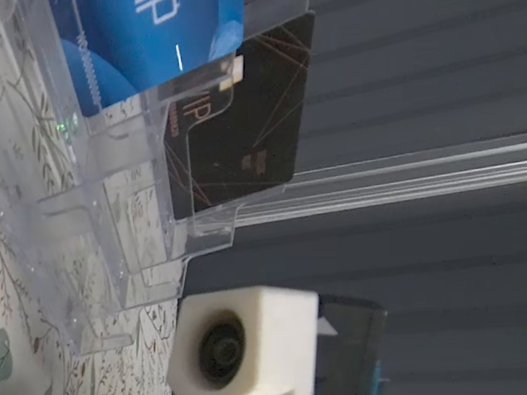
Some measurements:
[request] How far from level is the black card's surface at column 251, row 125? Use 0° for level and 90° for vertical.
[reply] 70°
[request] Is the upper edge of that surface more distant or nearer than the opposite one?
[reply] nearer
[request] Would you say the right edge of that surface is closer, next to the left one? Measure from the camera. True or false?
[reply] false
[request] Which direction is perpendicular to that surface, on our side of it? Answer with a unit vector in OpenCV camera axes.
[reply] (0.38, 0.73, -0.57)
